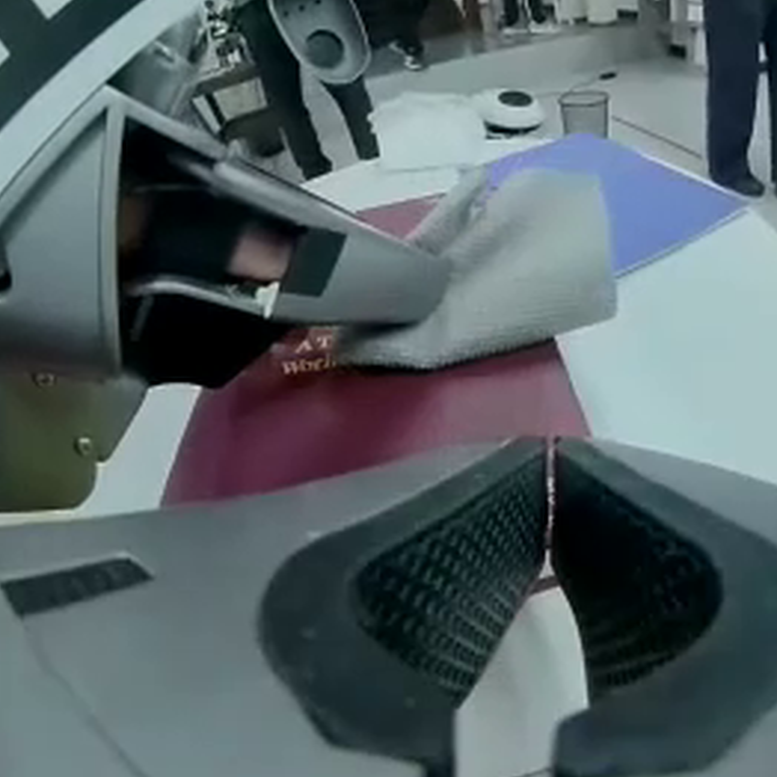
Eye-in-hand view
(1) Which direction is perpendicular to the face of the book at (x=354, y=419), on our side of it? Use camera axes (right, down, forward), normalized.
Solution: x=-0.31, y=-0.62, z=-0.72
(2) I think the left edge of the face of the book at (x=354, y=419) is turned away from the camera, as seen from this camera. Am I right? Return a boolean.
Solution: true
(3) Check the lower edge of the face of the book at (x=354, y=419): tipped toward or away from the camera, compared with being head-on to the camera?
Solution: toward
